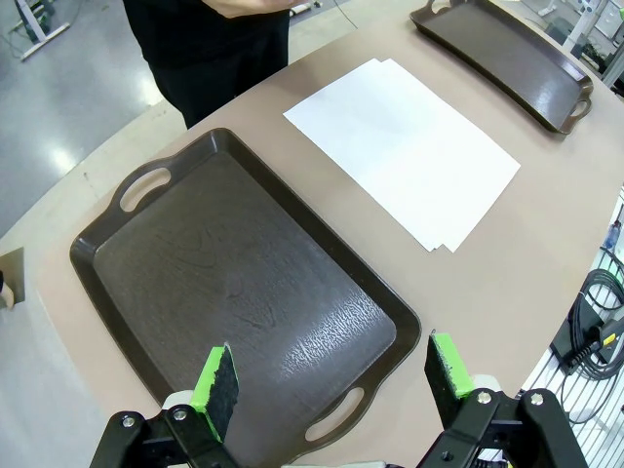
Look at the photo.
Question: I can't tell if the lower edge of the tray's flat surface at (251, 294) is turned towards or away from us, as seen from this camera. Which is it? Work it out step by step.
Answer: Normal (right, down, forward): (0.03, -0.36, -0.93)
Result: towards

